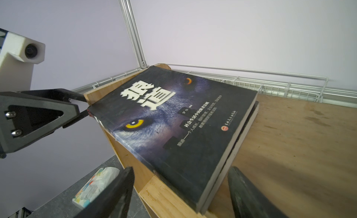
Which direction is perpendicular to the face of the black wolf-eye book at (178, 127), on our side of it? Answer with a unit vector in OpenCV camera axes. (-0.15, -0.74, -0.66)
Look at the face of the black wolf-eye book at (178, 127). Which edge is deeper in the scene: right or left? The left edge.
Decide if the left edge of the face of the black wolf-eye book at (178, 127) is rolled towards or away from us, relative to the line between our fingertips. Away from us.
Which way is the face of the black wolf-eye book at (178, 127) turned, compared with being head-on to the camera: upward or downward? Upward.
